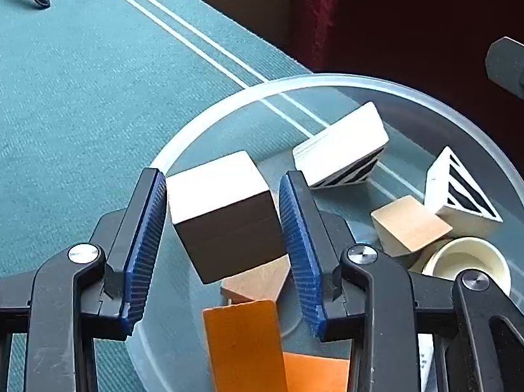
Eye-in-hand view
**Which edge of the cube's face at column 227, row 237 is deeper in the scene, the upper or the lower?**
The lower edge.

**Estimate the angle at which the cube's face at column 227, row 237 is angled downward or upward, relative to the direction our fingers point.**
Upward by 2 degrees.

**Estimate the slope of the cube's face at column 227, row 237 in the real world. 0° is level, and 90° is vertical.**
59 degrees.

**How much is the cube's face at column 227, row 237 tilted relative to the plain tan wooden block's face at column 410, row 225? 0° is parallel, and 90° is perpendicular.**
87 degrees.

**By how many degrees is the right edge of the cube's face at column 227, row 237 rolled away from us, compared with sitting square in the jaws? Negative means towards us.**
12

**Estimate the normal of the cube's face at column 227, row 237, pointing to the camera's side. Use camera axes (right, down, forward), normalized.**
(0.32, 0.50, -0.80)

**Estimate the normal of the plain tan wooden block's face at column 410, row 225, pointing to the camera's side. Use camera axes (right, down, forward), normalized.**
(-0.12, -0.79, -0.60)

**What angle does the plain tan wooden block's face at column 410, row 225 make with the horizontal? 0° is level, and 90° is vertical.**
29 degrees.

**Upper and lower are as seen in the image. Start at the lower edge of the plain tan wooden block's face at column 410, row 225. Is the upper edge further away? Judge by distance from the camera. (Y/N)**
Y

